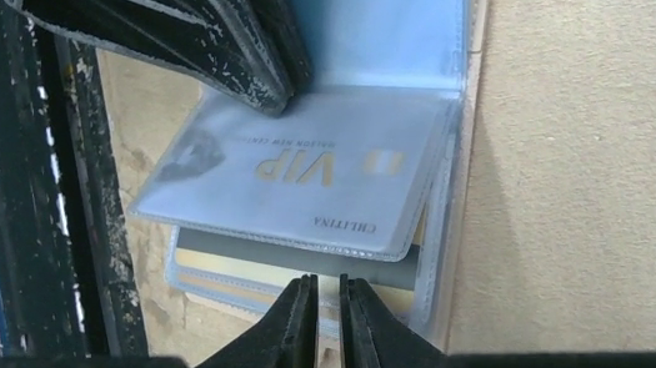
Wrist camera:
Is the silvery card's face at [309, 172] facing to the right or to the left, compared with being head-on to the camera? to the left
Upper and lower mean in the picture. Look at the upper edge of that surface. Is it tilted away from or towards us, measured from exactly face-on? away from us
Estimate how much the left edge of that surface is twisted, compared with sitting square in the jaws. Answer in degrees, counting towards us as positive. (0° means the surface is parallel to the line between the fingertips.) -18
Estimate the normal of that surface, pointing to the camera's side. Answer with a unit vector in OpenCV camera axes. (-0.31, -0.57, -0.76)
